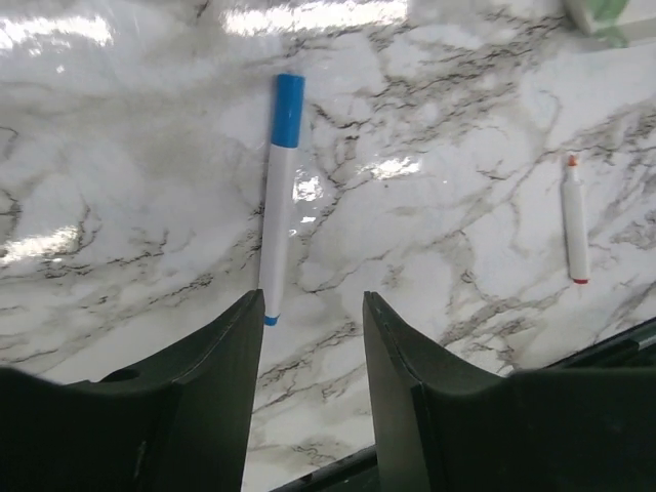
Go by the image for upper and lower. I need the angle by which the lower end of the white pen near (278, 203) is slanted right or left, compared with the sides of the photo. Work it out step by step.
Ends: lower (267, 325); upper (291, 74)
Result: 5 deg left
